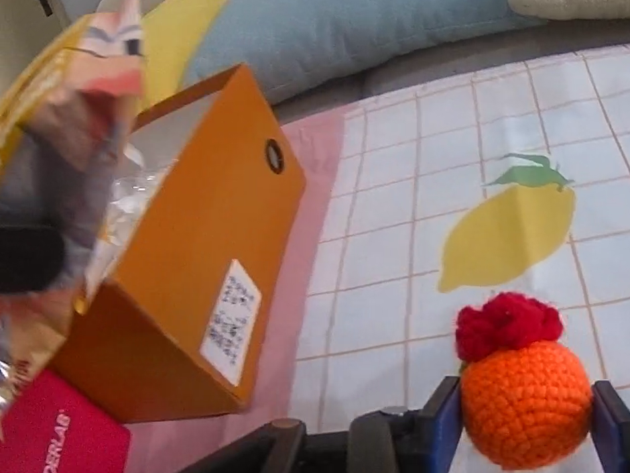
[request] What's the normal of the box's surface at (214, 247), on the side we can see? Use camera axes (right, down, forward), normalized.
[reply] [0.88, -0.22, -0.43]
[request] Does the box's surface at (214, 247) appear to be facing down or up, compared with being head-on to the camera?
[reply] up
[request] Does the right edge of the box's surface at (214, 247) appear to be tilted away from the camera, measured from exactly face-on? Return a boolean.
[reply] true
